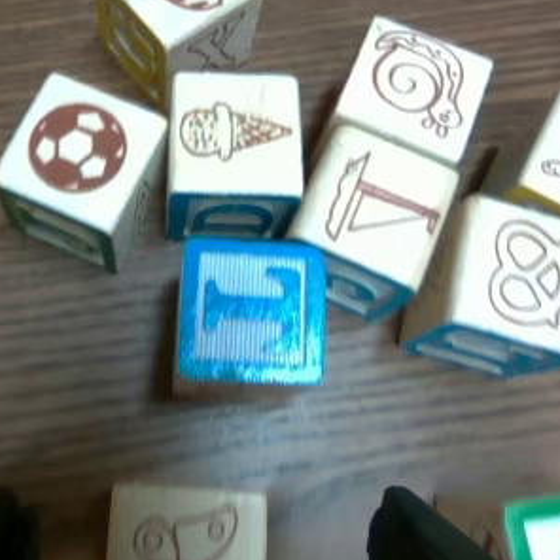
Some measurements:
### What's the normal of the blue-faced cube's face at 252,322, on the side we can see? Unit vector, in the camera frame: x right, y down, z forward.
[0.19, -0.29, -0.94]

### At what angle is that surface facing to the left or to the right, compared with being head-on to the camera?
to the right by 9 degrees

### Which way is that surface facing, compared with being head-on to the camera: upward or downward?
upward

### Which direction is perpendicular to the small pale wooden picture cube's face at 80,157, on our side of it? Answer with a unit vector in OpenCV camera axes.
[0.18, -0.31, -0.93]

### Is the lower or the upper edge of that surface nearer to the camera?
the lower edge

